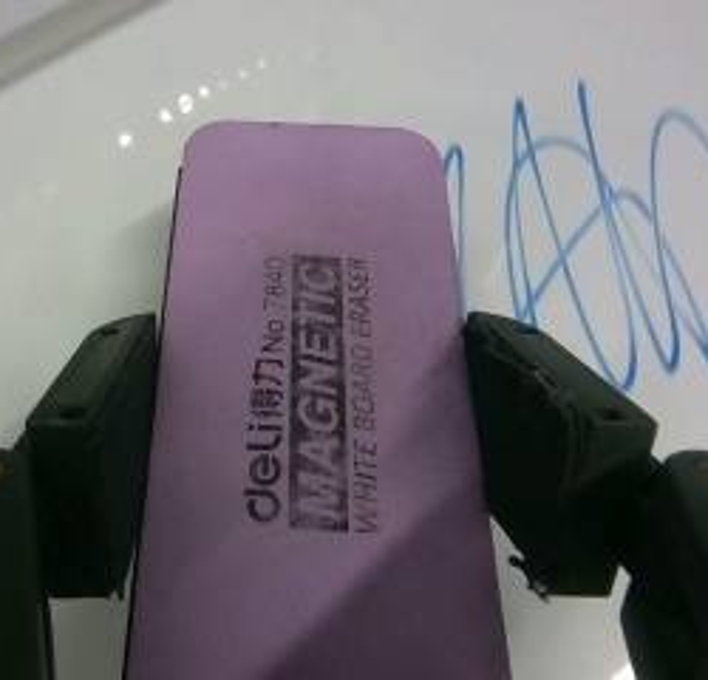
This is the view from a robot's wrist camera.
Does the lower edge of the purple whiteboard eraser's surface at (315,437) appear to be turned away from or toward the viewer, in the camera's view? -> toward
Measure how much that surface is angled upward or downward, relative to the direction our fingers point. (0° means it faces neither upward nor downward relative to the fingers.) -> 42° up
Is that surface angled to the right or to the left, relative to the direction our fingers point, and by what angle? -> 1° right
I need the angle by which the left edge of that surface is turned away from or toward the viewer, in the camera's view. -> 7° toward
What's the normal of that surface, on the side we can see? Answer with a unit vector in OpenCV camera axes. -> x=0.17, y=-0.42, z=-0.89
